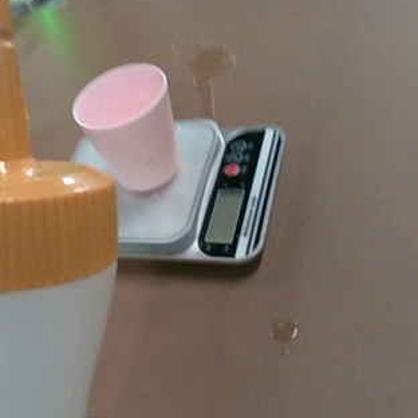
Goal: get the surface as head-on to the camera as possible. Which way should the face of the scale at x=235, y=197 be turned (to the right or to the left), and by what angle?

Turn it right by 13°

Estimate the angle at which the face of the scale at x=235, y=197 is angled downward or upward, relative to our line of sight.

Up by 42°

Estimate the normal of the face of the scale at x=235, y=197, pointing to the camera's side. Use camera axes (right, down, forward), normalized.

(-0.21, -0.64, -0.74)

